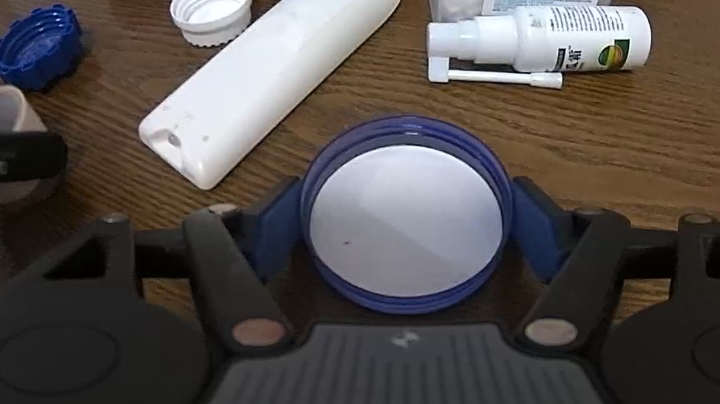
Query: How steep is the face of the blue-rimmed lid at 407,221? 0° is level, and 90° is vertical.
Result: 8 degrees
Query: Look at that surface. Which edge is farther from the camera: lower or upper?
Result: the upper edge
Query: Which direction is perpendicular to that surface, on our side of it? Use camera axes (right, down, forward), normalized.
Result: [-0.11, -0.40, -0.91]
